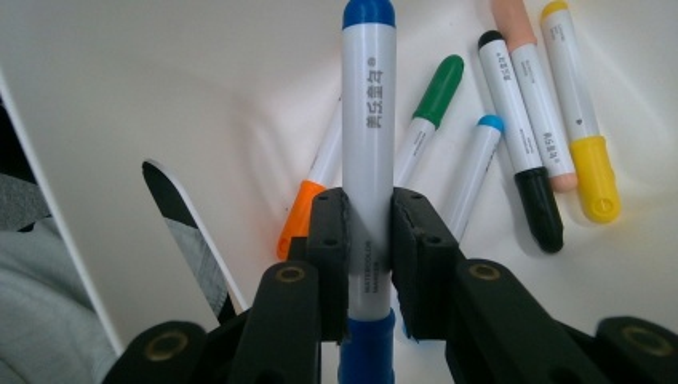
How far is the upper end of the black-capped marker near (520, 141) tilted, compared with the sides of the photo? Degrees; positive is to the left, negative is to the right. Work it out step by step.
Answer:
Ends: upper (488, 32); lower (552, 252)
Result: 16
